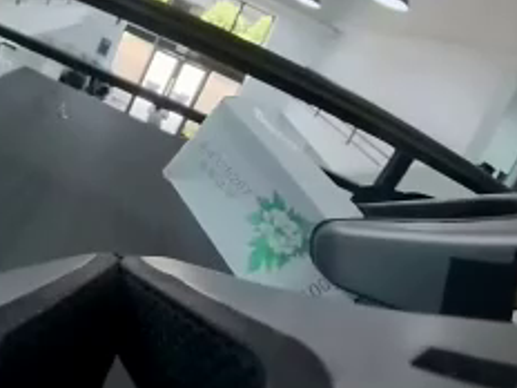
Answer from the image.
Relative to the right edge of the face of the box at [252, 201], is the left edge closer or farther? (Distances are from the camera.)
Farther.
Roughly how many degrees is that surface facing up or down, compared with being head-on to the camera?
13° down.
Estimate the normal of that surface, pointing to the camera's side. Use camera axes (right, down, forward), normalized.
(-0.49, 0.18, -0.85)
